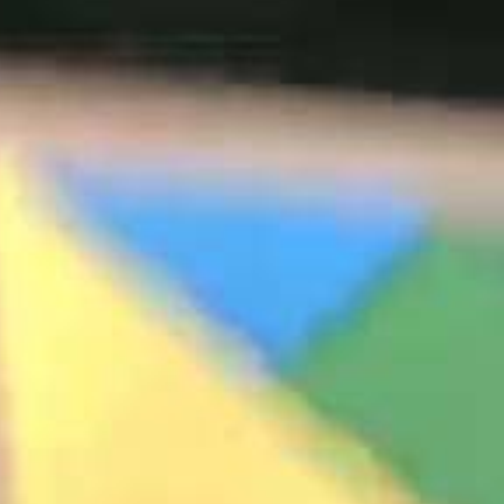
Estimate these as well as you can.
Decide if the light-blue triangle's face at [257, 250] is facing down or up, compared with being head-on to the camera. up
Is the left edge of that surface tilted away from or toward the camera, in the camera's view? toward
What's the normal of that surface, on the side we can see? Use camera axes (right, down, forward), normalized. x=0.46, y=-0.37, z=-0.81
